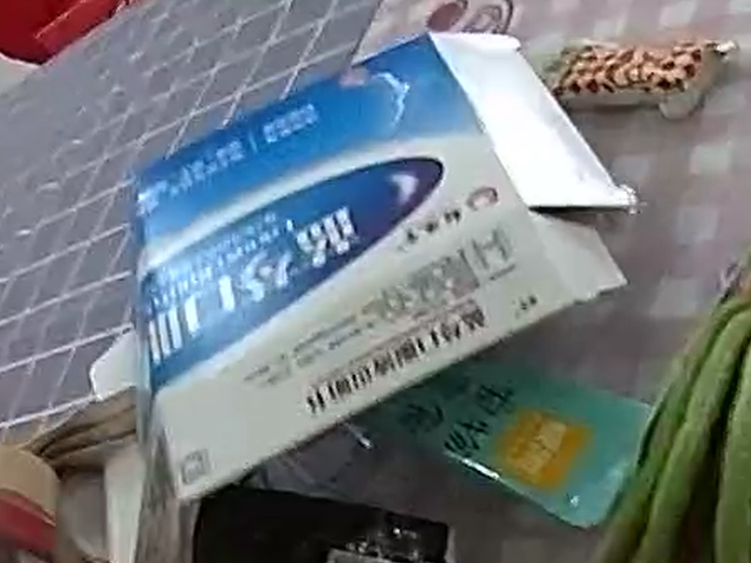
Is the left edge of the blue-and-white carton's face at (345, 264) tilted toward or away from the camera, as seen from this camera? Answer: Away
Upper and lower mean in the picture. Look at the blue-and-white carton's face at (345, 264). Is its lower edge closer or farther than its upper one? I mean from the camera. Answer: Closer
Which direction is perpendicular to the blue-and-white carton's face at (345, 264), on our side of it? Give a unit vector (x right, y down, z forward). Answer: x=-0.39, y=-0.60, z=-0.70
